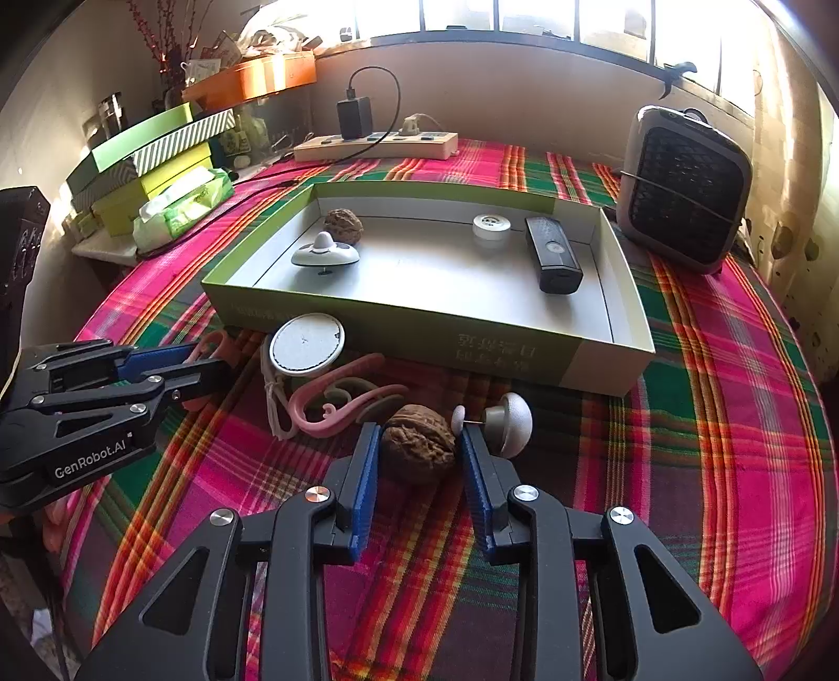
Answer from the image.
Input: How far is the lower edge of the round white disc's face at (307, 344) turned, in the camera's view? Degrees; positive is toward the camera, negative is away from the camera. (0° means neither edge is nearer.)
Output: 42
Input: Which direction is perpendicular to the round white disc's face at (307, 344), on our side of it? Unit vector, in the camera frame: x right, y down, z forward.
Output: x=-0.05, y=-0.65, z=-0.76
